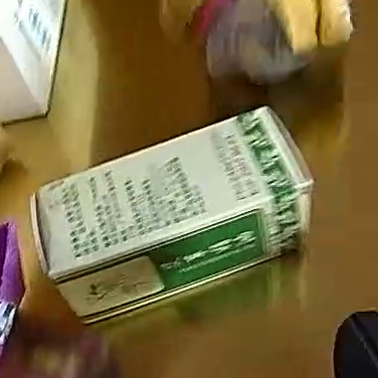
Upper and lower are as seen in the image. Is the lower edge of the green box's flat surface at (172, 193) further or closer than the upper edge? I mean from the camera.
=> closer
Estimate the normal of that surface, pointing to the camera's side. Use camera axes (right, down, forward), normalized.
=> (-0.17, -0.54, -0.82)
